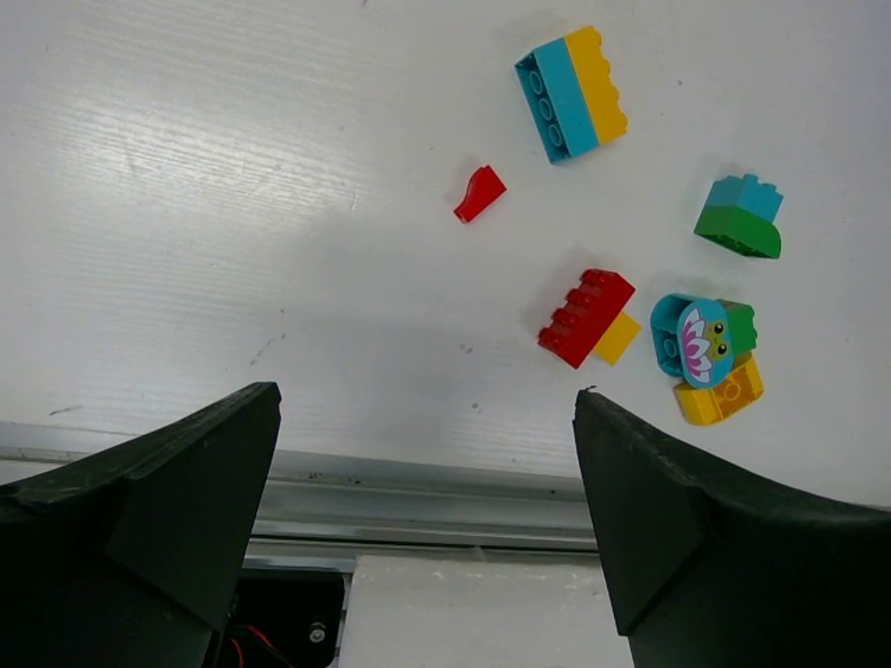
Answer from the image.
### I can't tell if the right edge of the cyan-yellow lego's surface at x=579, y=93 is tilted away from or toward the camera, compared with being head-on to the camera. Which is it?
away from the camera

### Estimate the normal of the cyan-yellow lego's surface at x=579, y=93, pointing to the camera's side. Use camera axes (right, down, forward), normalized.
(0.24, 0.19, -0.95)

